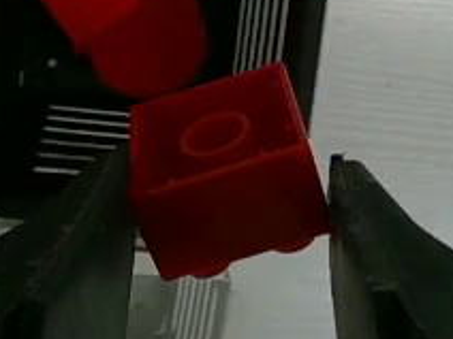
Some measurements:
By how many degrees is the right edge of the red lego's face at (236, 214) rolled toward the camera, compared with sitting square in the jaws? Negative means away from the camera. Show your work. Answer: Normal (right, down, forward): (0.08, 0.54, -0.83)
Line between the fingertips: (1.00, -0.01, -0.05)
Result: -7
